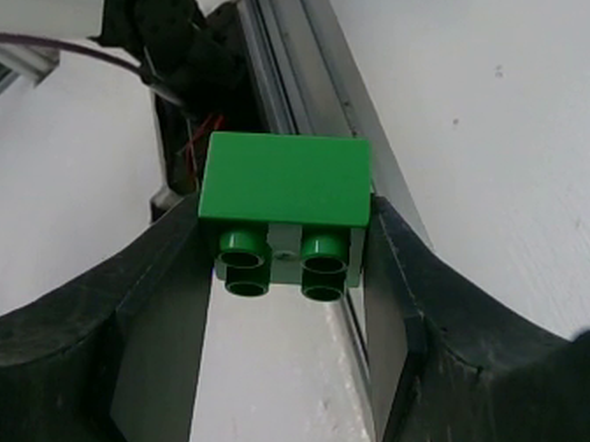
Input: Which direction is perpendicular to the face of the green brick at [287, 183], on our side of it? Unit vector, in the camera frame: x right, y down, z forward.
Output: [0.00, -0.34, -0.94]
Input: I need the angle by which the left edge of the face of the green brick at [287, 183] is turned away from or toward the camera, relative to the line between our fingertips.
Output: 2 degrees toward
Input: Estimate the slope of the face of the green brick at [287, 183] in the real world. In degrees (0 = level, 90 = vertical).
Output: 39 degrees
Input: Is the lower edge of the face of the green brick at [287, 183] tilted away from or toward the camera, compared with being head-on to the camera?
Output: Toward
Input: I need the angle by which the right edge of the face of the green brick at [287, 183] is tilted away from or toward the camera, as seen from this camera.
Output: 1 degree toward
